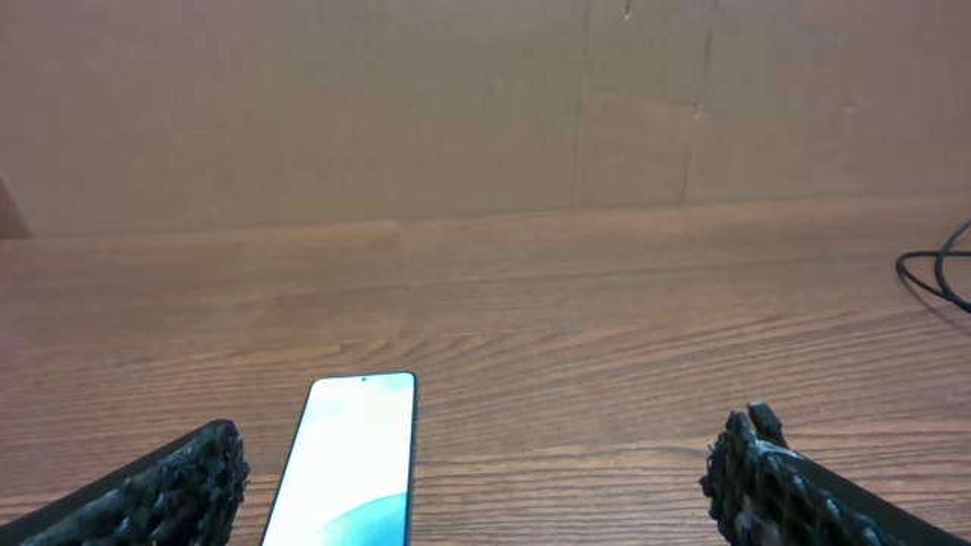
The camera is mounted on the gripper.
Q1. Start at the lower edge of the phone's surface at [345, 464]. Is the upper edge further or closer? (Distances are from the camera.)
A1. further

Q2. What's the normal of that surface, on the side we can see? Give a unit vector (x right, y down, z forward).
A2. [-0.05, -0.86, -0.50]

